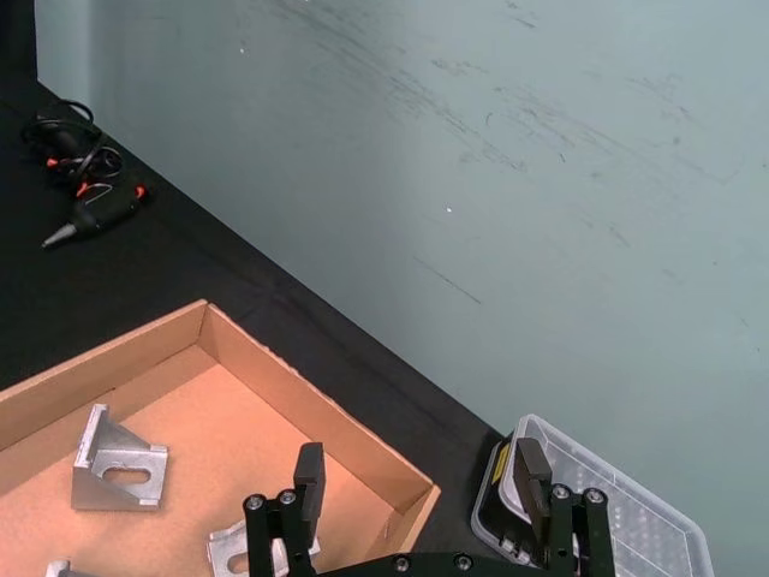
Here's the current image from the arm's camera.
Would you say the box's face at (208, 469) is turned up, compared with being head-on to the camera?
yes
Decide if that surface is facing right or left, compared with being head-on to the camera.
right
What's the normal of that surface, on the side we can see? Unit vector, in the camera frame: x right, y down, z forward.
(0.42, -0.74, -0.52)
